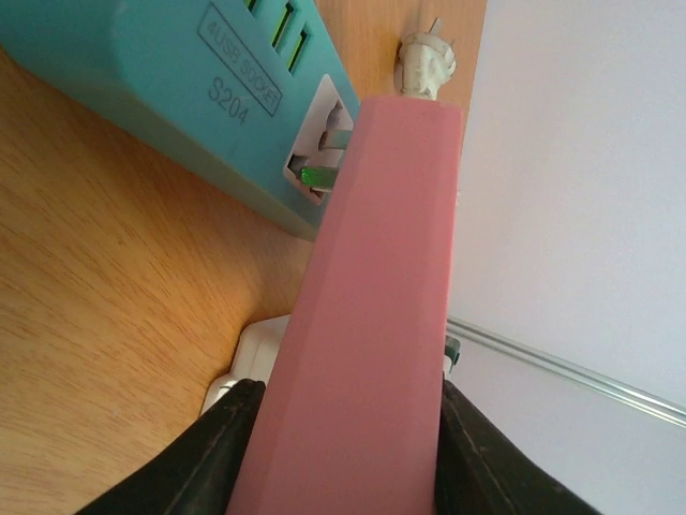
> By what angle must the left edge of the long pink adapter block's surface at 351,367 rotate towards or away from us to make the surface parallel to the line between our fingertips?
turn it 3° away from us
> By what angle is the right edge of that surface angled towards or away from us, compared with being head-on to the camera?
5° away from us
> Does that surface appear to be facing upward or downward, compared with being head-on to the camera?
upward
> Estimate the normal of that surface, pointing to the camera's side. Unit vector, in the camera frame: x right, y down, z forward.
x=0.06, y=-0.57, z=-0.82
